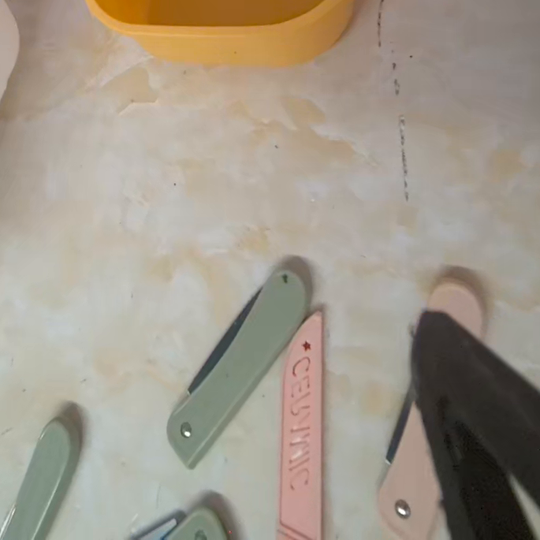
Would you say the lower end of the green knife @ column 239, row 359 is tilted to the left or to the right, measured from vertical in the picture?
to the left
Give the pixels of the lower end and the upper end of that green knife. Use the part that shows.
column 176, row 453 and column 297, row 274
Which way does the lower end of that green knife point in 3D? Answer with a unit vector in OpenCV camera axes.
[-0.61, 0.79, 0.05]
